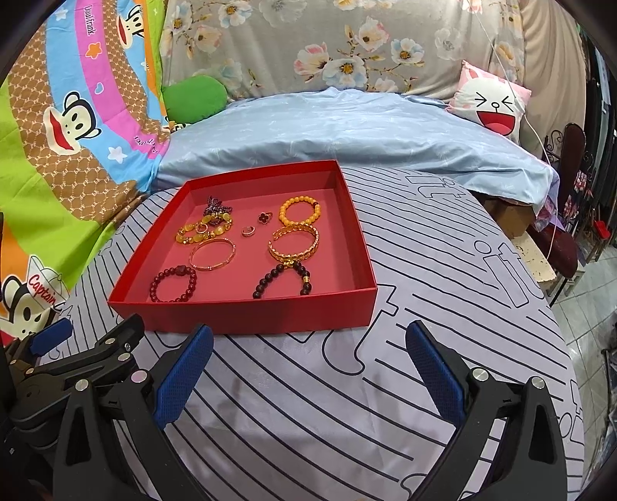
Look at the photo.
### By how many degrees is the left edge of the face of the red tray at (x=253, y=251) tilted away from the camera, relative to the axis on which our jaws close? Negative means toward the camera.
5

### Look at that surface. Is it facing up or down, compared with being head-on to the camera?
Up

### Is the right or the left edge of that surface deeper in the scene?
The left edge

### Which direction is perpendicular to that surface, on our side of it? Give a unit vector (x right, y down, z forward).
x=-0.08, y=-0.73, z=-0.68

